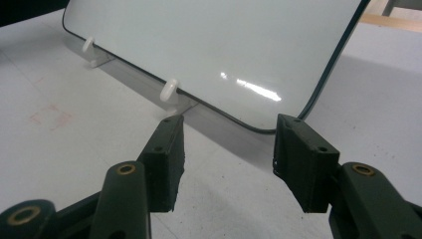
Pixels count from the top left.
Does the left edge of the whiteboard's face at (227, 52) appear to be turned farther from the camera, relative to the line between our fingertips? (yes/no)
Yes.

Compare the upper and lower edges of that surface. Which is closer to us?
The lower edge.

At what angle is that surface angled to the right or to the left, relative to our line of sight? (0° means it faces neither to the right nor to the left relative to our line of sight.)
28 deg to the left.

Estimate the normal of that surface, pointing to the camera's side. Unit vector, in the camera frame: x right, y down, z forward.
(-0.49, -0.14, -0.86)

